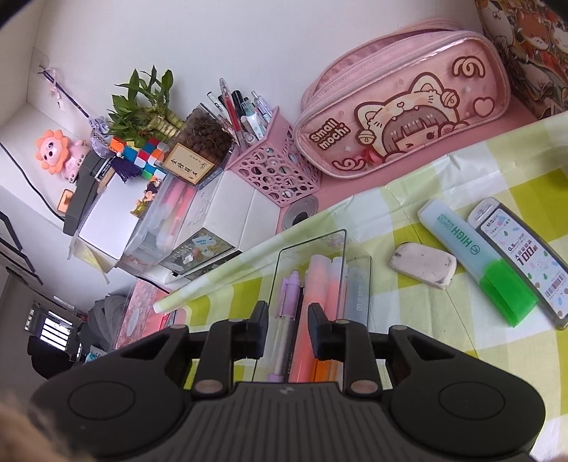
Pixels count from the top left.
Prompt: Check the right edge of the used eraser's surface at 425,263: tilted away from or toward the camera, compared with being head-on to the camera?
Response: Toward.

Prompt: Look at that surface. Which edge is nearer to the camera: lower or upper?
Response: Lower.

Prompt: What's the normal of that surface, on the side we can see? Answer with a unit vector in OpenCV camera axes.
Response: x=-0.70, y=-0.48, z=-0.52

